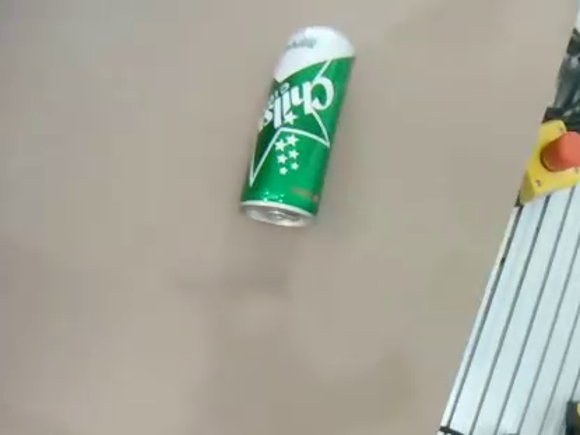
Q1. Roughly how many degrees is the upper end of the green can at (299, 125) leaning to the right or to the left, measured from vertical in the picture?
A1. right by 13°

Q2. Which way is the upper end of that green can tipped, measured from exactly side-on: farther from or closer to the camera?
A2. farther

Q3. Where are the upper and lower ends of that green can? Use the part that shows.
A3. (325, 26) and (277, 225)

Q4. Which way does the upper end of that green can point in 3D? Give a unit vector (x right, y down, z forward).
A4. [0.17, -0.96, 0.22]

